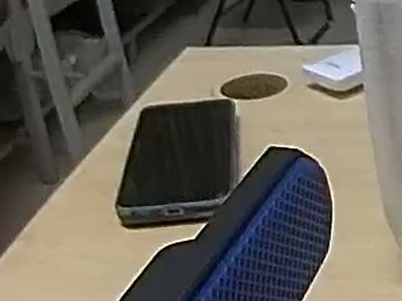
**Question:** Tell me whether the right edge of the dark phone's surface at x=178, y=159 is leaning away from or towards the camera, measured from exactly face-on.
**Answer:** towards

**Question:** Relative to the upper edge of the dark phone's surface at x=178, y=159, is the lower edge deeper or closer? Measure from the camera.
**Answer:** closer

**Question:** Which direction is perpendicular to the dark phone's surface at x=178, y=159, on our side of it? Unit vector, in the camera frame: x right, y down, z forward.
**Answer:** x=-0.18, y=-0.89, z=-0.41

